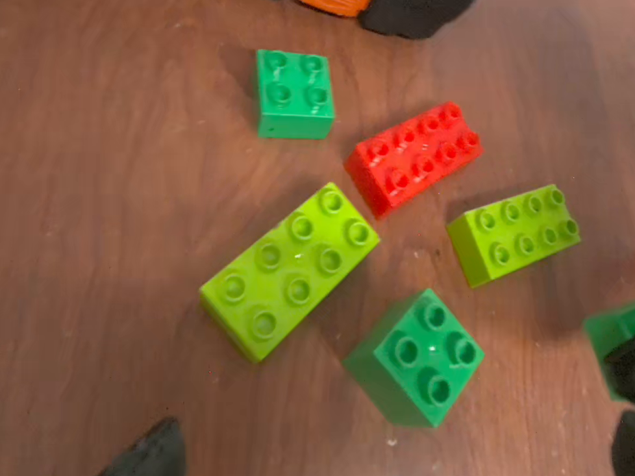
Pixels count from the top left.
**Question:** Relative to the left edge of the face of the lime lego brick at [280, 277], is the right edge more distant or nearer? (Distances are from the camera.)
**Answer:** more distant

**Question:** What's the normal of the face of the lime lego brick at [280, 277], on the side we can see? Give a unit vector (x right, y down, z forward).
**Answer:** x=0.26, y=-0.27, z=-0.93

